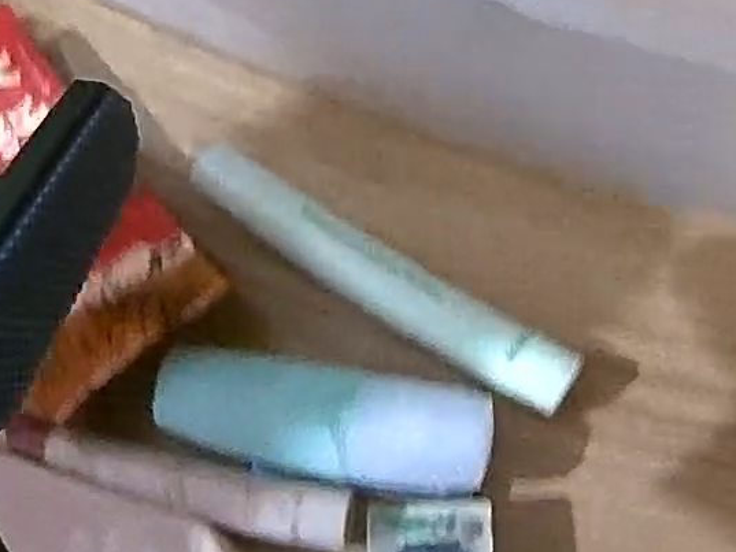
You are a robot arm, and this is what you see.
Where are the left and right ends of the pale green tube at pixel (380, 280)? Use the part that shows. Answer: (201, 153) and (568, 392)
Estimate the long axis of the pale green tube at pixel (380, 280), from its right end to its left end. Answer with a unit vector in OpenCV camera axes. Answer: x=-0.78, y=-0.53, z=0.34
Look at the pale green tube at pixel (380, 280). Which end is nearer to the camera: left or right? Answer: The right end
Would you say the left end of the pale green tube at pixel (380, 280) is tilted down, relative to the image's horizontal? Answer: No
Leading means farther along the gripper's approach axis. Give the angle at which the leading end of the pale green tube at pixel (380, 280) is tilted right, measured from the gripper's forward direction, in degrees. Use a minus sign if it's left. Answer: -57
